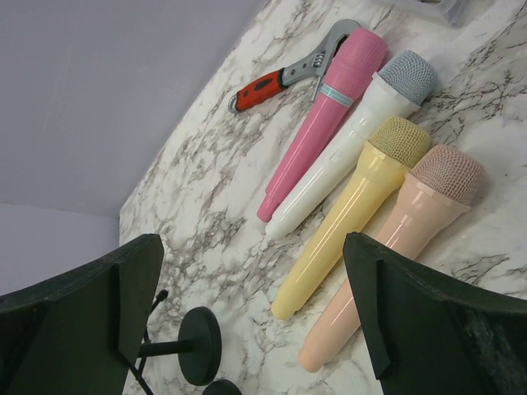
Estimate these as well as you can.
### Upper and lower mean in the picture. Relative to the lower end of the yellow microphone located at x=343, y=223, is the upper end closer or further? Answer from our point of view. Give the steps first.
Ends: upper x=413, y=123; lower x=277, y=317
Axis, lower to upper (right, down, forward): [0.42, -0.79, -0.44]
Result: closer

